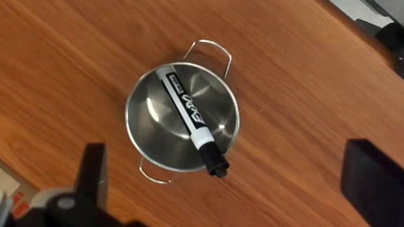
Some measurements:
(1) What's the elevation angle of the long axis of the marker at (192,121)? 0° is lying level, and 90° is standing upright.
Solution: 39°
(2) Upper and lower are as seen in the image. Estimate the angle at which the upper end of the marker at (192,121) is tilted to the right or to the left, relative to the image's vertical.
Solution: Left by 29°
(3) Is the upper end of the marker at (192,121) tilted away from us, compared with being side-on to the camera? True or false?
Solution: True
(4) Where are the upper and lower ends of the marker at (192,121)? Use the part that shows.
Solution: (163,66) and (223,177)
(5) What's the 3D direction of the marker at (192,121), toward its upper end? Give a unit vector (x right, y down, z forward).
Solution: [-0.43, -0.76, 0.49]
